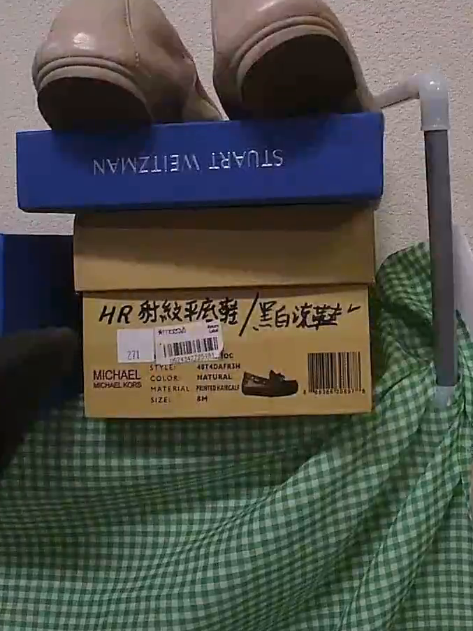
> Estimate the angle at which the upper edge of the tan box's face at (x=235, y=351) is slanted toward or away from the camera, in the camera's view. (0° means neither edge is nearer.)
Toward by 12 deg
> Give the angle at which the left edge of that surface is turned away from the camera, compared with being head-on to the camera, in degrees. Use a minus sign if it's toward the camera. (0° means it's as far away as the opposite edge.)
5
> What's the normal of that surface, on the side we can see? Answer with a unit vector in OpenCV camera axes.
(-0.08, 0.15, -0.99)
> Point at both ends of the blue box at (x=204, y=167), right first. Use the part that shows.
(x=385, y=155) and (x=16, y=179)
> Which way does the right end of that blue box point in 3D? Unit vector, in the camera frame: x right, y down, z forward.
(0.98, -0.03, -0.19)
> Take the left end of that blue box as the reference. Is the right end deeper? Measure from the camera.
No
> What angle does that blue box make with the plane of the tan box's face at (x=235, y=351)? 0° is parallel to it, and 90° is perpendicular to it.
6 deg
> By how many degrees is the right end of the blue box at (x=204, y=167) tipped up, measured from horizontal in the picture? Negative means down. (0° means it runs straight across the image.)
4
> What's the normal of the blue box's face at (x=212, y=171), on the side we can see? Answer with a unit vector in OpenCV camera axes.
(-0.18, 0.26, -0.95)
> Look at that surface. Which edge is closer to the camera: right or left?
Right
